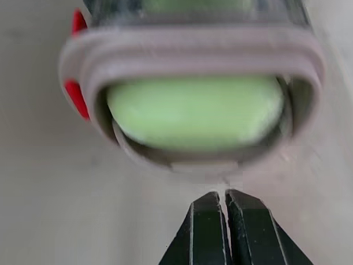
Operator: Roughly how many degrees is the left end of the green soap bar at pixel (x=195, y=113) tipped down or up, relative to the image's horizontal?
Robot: 1 degree down
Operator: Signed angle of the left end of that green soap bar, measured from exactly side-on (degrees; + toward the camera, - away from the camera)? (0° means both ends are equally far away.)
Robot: 0
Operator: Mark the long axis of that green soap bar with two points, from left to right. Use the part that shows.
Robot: (x=108, y=115) and (x=283, y=112)
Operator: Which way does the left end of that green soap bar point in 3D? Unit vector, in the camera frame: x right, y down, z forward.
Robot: (-1.00, 0.03, 0.06)
